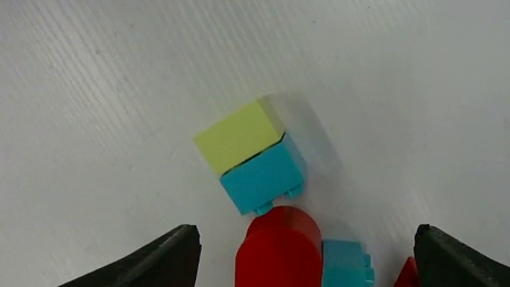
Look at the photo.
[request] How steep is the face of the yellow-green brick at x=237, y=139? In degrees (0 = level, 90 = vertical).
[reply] 0 degrees.
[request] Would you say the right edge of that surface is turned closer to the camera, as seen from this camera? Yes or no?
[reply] Yes.
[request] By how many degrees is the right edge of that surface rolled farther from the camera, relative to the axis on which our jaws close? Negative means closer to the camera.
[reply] -1
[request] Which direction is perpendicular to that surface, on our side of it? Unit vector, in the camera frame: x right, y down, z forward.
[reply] (-0.14, 0.17, -0.98)
